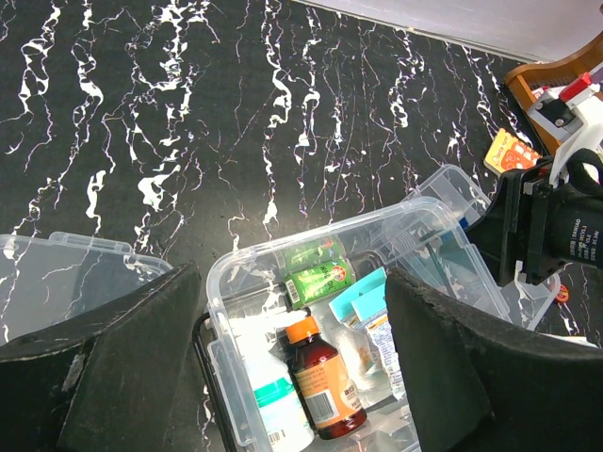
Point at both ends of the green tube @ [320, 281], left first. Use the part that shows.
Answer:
[288, 294] and [352, 269]
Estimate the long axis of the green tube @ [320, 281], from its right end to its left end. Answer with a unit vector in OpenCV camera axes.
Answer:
[-0.90, 0.30, -0.32]
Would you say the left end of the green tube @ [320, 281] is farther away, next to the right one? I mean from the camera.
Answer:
No.
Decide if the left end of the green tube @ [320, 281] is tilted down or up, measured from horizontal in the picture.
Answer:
Down.
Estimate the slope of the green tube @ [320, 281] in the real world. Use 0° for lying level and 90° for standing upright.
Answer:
5°.
